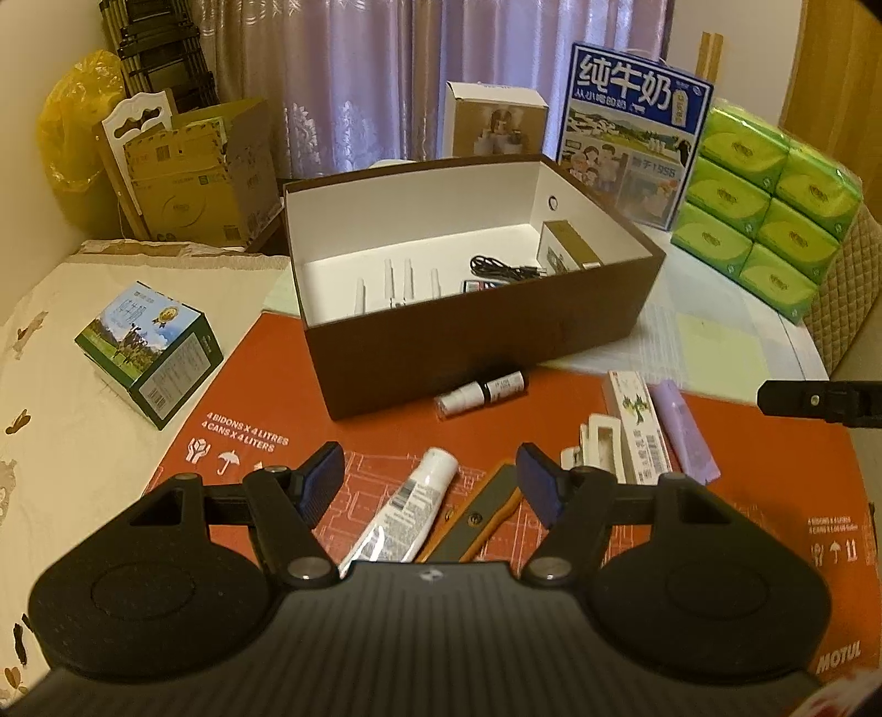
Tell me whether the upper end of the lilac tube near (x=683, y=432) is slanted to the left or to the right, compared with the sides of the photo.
left
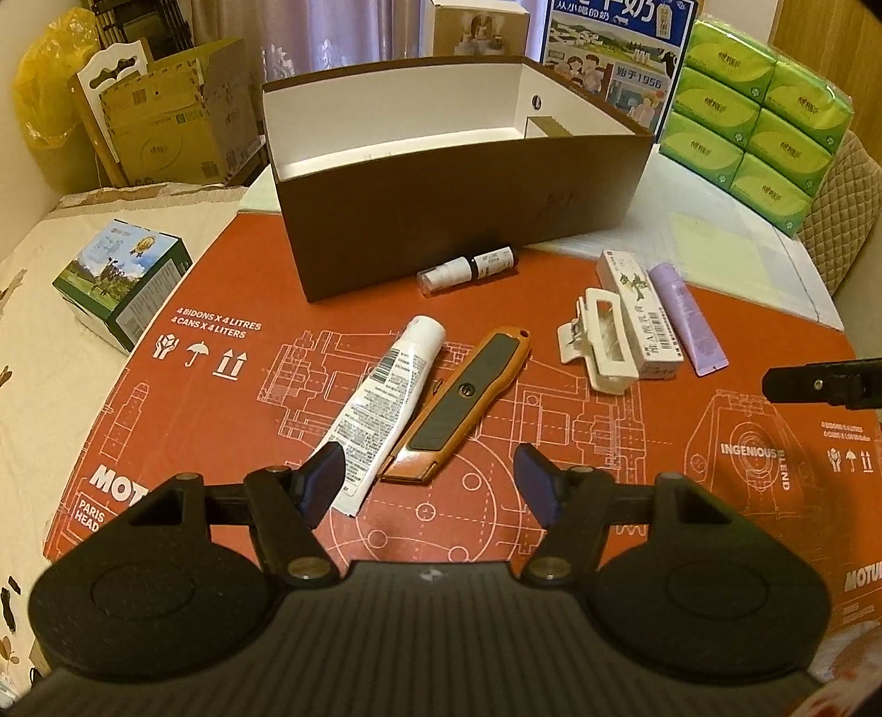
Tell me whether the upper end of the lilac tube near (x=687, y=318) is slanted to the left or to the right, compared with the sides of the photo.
left
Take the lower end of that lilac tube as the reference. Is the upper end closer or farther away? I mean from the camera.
farther away
